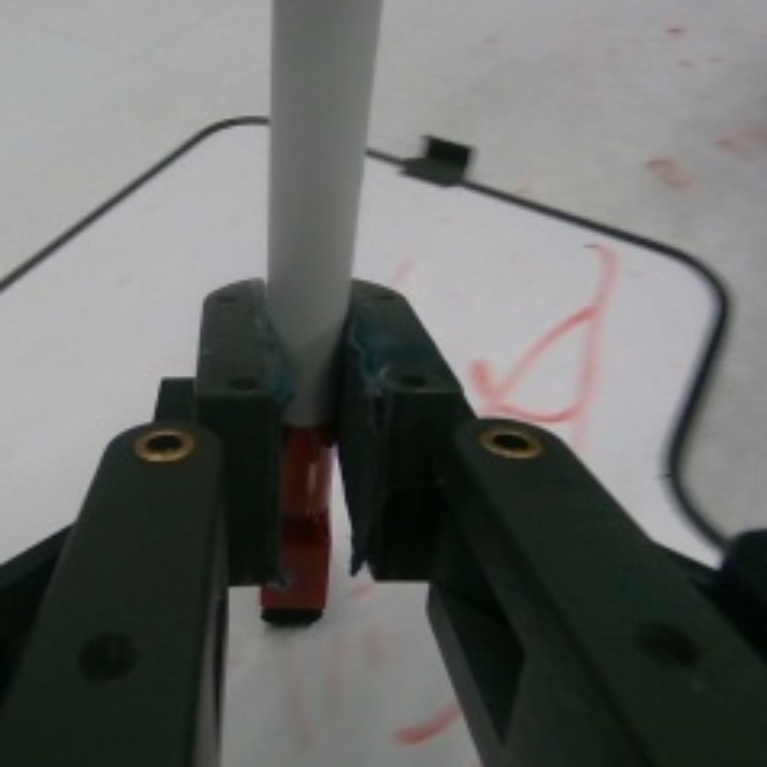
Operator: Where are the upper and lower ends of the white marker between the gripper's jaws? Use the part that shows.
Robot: 328,0 and 303,427
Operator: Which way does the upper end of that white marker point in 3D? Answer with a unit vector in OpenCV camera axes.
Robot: x=0.10, y=-0.89, z=-0.44
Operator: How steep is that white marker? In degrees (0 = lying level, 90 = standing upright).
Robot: 68 deg.
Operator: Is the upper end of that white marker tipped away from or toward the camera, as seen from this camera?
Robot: Toward.
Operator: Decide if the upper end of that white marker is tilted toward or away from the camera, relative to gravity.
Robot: Away.
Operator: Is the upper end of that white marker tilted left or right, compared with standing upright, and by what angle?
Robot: 2 deg right.
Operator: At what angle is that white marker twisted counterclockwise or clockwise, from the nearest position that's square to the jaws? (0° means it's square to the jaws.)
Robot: 1 deg clockwise.
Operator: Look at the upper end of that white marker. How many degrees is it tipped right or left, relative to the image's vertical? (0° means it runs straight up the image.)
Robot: 3 deg right.
